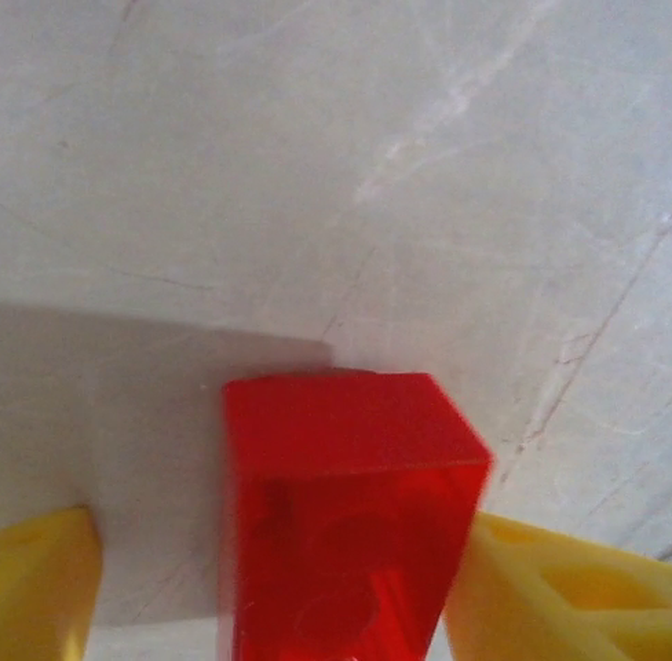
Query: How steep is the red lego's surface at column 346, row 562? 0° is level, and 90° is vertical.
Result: 3 degrees
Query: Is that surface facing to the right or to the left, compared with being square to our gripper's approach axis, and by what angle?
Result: Right by 7 degrees
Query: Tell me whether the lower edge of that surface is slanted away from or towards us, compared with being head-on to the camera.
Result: Away
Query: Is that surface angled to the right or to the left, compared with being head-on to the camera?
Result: Right
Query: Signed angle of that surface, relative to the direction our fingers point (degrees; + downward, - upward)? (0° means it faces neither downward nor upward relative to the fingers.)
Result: 4
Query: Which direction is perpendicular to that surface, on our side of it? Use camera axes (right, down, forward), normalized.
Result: x=0.23, y=0.49, z=-0.84
